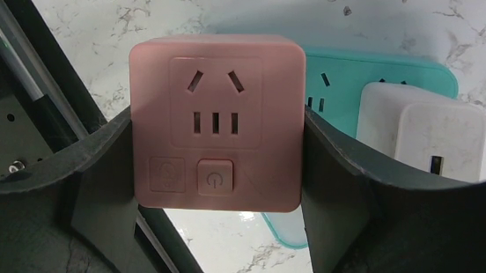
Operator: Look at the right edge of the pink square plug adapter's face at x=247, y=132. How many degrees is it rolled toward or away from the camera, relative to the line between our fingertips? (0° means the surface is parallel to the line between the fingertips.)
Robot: 2° toward
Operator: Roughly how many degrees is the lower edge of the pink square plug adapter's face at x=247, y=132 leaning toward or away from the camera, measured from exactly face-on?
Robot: 16° away
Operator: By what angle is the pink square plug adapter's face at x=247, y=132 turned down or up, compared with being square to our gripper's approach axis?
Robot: 45° up
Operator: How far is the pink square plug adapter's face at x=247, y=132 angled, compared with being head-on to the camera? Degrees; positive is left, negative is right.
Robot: -2
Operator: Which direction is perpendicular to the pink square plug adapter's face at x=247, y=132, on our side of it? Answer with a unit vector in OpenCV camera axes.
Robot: (0.03, 0.29, -0.96)
